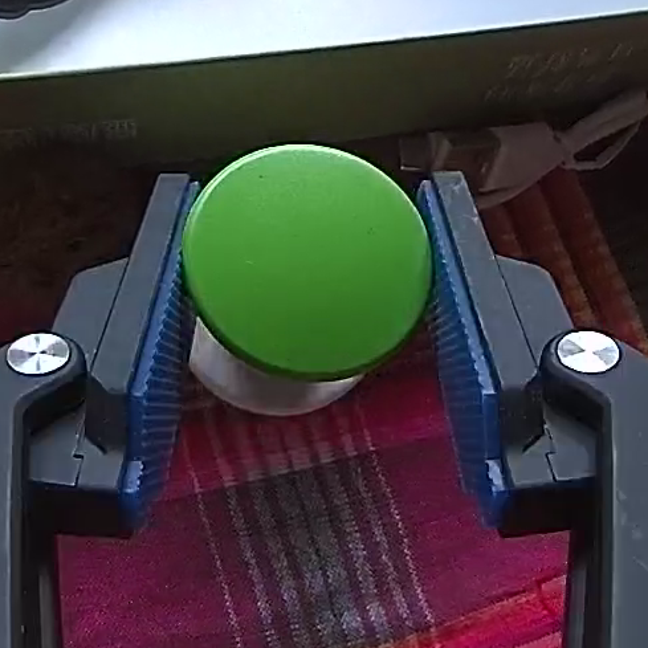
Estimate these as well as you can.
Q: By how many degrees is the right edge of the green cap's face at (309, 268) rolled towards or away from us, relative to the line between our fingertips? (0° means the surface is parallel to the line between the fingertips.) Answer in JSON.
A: {"direction": "away", "degrees": 5}
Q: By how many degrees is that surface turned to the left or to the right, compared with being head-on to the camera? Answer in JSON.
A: {"direction": "right", "degrees": 6}
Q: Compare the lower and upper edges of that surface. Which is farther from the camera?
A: upper
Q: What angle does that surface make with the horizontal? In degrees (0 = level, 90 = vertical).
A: 3 degrees
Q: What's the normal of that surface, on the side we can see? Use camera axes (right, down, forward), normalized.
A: [0.11, -0.28, -0.95]
